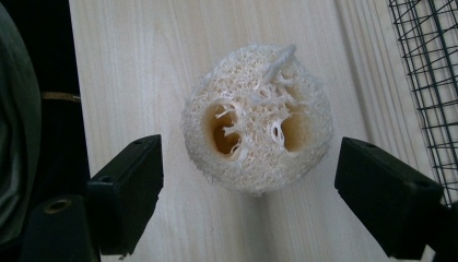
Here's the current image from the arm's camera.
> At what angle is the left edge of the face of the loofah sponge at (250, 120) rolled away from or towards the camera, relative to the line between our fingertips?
away from the camera by 4 degrees
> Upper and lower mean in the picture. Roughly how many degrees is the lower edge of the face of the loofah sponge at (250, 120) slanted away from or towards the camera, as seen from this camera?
0 degrees
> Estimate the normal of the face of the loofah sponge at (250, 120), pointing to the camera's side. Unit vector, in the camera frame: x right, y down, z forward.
[-0.06, 0.04, -1.00]
